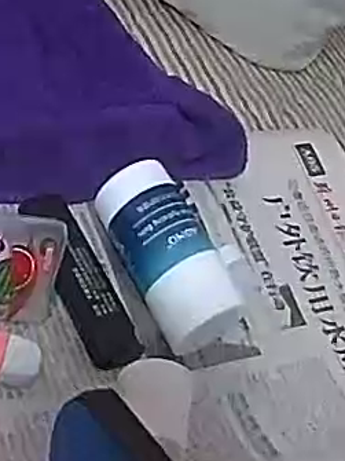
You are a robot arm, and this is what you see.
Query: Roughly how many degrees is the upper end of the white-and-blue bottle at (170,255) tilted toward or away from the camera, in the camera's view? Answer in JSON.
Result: {"direction": "away", "degrees": 21}
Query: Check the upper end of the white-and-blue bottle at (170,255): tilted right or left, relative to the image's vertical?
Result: Left
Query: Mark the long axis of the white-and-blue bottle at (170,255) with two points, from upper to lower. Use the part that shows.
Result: (126,168) and (211,343)
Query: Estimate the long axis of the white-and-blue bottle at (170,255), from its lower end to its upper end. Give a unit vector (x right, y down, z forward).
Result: x=-0.45, y=-0.81, z=0.37
